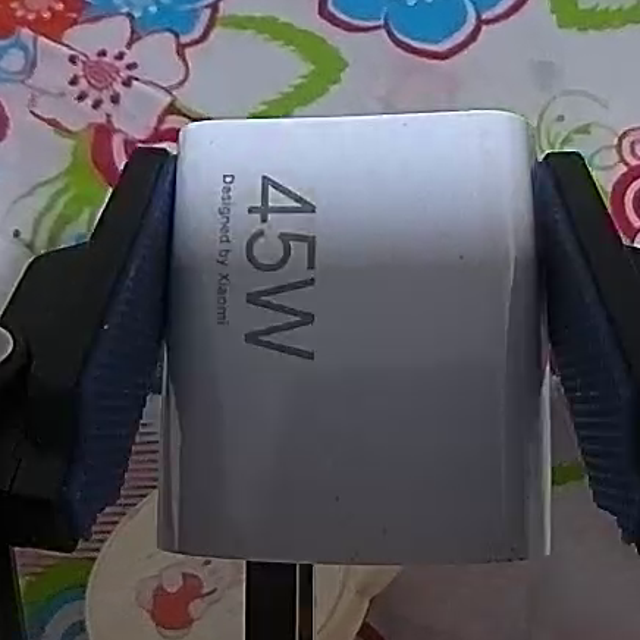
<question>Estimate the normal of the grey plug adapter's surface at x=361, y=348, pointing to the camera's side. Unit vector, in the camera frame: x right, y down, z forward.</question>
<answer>(-0.13, -0.11, -0.99)</answer>
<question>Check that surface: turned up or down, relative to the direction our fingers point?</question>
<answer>Up.</answer>
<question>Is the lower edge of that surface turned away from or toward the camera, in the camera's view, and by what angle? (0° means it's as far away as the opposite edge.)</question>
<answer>4° toward.</answer>
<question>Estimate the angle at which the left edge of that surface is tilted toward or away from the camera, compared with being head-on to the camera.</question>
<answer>5° away.</answer>
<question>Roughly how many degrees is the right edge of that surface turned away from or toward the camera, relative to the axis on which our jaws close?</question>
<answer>6° toward.</answer>
